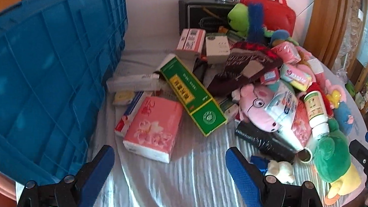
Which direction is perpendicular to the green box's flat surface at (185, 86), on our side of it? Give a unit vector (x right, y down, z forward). [-0.38, -0.41, -0.83]
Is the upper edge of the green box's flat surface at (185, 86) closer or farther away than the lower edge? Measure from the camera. farther away
